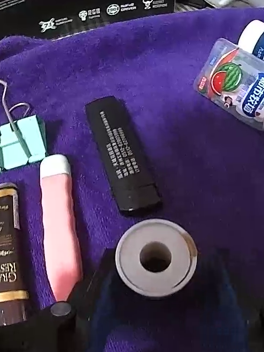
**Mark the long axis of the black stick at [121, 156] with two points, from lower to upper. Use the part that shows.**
[143, 214] and [100, 97]

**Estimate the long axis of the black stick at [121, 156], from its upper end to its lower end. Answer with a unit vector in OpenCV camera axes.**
(0.31, 0.82, -0.49)

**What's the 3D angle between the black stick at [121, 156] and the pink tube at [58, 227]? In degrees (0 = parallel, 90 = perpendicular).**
8 deg

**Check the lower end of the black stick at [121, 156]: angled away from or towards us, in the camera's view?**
towards

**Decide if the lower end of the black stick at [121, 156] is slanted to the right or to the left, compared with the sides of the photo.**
right

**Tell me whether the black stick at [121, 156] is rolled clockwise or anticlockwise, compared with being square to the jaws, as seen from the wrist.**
anticlockwise

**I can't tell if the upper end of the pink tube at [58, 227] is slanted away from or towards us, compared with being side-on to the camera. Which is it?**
away

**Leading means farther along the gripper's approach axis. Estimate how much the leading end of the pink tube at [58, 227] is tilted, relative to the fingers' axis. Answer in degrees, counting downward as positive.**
-48

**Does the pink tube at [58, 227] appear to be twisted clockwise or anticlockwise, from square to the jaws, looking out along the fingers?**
anticlockwise

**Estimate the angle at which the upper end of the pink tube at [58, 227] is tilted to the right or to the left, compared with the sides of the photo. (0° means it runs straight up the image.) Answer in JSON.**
{"direction": "left", "degrees": 6}

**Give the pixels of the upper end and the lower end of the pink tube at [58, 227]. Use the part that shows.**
[54, 155] and [68, 299]

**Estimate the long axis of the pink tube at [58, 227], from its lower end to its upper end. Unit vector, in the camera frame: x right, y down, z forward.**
(-0.18, -0.85, 0.49)

